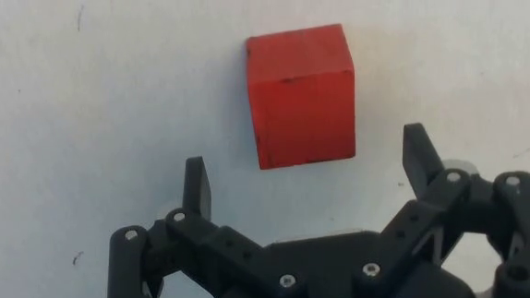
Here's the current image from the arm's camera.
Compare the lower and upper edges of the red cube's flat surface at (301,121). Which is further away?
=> Lower.
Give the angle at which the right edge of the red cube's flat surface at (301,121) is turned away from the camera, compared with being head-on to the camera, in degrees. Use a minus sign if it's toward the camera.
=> 5
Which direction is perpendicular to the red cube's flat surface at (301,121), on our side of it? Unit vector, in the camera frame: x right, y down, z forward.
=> (0.02, 0.54, -0.84)
